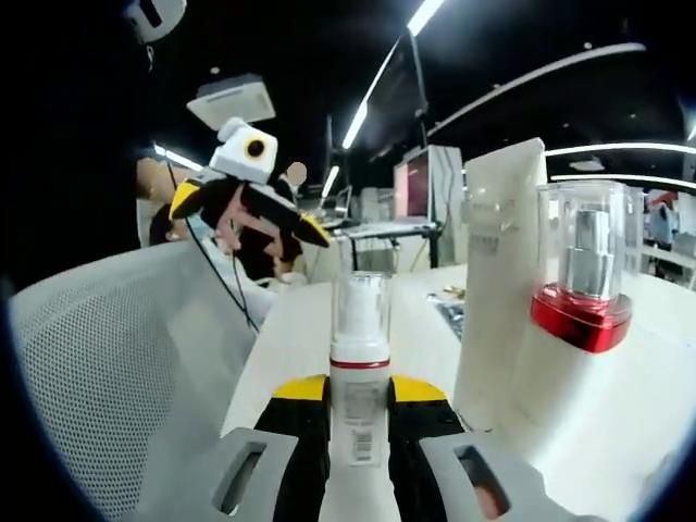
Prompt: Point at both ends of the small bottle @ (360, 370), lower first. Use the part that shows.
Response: (360, 466) and (360, 272)

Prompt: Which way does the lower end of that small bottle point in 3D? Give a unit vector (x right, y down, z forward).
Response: x=-0.01, y=0.99, z=-0.12

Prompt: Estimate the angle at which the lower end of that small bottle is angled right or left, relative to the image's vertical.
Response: 0 deg.

